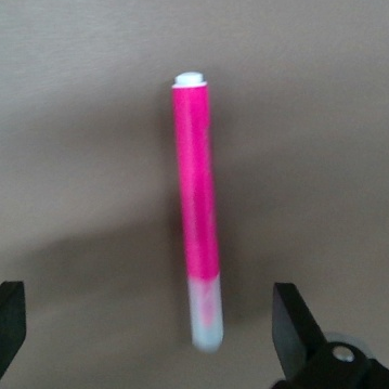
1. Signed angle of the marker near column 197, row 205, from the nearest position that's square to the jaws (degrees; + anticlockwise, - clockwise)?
3
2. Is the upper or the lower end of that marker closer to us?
The upper end
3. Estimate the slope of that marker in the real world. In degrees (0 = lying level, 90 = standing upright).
1°
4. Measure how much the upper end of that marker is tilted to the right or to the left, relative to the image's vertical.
To the left by 4°
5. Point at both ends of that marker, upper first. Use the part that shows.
column 188, row 72 and column 208, row 351
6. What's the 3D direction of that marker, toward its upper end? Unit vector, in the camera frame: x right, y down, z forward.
x=-0.07, y=-0.94, z=-0.33
